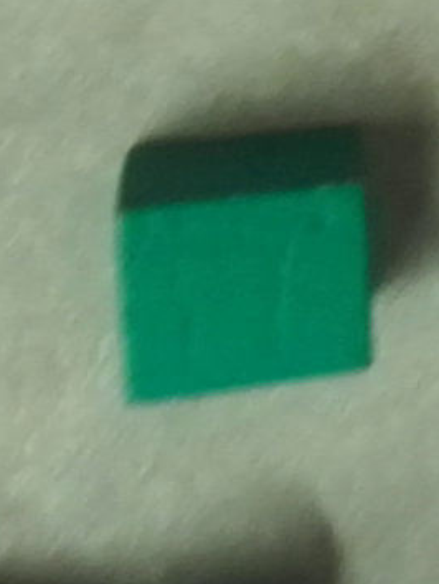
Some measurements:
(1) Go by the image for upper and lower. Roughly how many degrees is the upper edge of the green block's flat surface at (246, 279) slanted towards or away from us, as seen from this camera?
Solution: 25° towards
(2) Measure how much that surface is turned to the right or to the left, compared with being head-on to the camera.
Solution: 2° left
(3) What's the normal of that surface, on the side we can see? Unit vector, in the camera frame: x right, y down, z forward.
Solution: x=-0.04, y=0.42, z=-0.90
